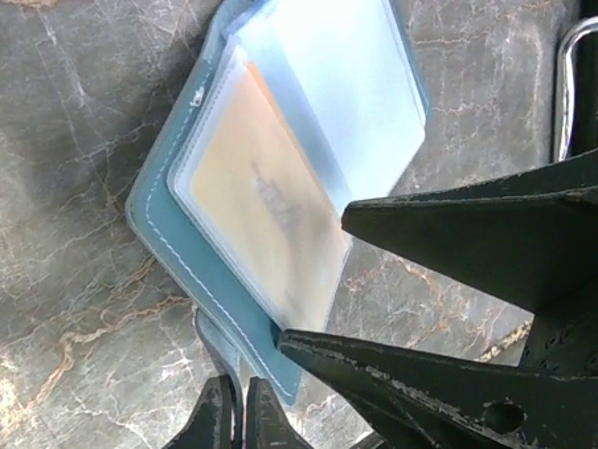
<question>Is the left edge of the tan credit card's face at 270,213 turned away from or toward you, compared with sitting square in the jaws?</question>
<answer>Toward me</answer>
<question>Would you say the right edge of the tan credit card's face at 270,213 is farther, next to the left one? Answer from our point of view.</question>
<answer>Yes</answer>
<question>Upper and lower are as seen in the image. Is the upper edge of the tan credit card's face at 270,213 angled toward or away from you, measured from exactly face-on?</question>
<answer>Away from me</answer>
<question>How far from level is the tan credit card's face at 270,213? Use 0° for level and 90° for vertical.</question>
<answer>17 degrees</answer>
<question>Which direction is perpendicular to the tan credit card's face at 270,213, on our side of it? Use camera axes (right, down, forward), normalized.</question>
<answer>(0.87, -0.08, -0.49)</answer>
